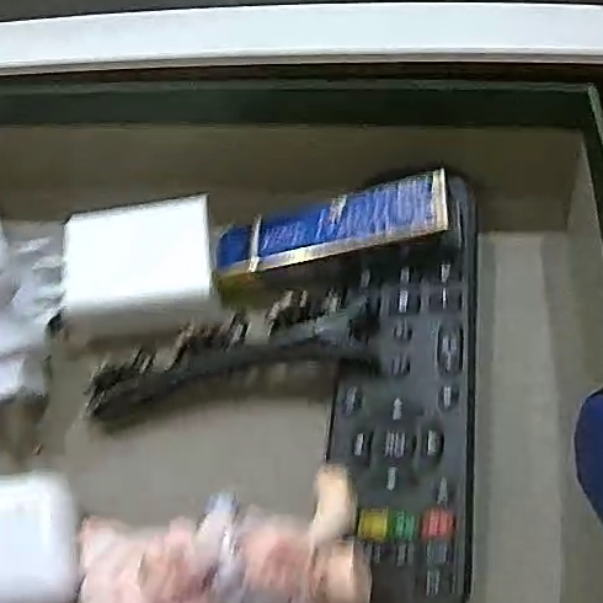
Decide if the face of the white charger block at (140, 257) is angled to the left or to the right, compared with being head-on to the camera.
Left.
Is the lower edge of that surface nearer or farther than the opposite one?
Nearer.
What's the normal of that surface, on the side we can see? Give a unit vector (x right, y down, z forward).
x=-0.08, y=-0.45, z=-0.89
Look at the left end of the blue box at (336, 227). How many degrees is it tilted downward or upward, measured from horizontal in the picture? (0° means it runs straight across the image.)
15 degrees down.
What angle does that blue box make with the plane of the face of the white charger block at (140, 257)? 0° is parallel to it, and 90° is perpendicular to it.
19 degrees.
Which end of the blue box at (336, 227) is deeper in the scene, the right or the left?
Left.
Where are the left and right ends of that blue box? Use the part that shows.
(212, 259) and (459, 195)
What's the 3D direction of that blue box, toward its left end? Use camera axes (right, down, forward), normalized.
x=-0.92, y=0.20, z=0.34
